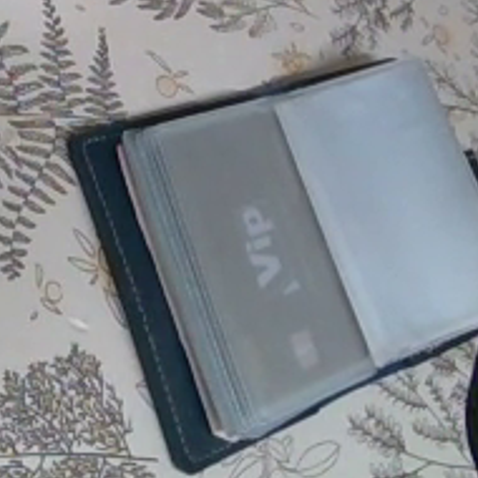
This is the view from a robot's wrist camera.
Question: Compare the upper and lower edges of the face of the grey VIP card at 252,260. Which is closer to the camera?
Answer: lower

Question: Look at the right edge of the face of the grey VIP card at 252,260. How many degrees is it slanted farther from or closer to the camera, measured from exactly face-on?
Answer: 42 degrees farther

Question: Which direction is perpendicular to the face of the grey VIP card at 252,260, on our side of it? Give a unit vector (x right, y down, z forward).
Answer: [0.65, -0.20, -0.74]

